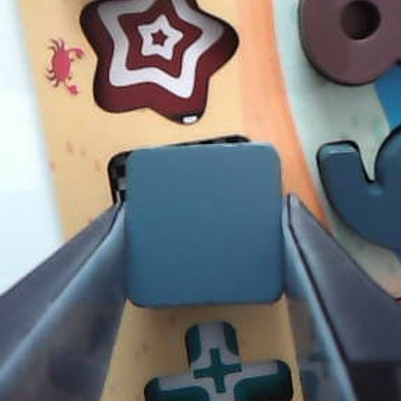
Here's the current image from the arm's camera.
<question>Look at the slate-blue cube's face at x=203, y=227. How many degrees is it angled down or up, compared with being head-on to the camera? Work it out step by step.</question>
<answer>Normal (right, down, forward): [-0.10, 0.02, -0.99]
Result: 4° down</answer>
